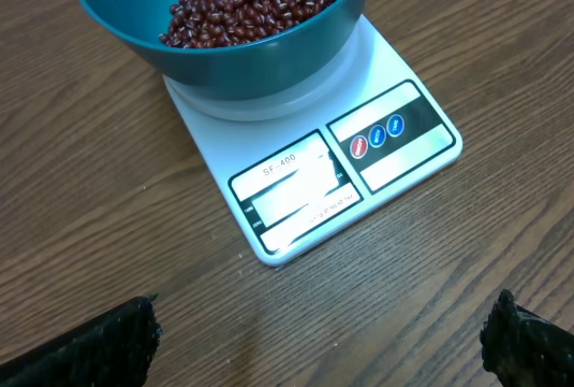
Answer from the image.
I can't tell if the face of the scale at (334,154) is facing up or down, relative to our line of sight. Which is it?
Up.
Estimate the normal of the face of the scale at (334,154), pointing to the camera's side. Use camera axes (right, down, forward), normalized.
[-0.12, -0.27, -0.96]
